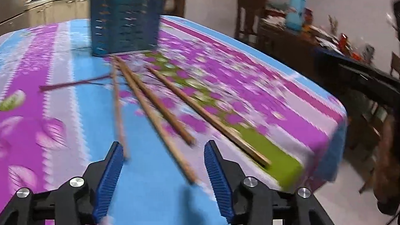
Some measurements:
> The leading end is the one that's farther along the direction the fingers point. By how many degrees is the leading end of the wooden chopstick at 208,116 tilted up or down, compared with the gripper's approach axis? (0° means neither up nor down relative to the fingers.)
up by 19°
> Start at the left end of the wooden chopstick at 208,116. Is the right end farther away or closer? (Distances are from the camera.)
closer
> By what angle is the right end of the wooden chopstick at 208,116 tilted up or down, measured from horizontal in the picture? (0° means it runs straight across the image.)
down by 39°
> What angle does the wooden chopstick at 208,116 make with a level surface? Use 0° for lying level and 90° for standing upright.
0°
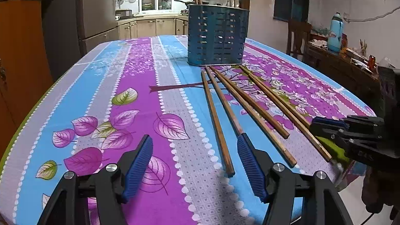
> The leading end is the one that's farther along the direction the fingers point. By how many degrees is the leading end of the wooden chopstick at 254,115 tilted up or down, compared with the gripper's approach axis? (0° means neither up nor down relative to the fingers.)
up by 15°
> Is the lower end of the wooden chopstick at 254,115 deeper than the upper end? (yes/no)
no
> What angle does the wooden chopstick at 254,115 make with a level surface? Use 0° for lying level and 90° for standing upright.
0°
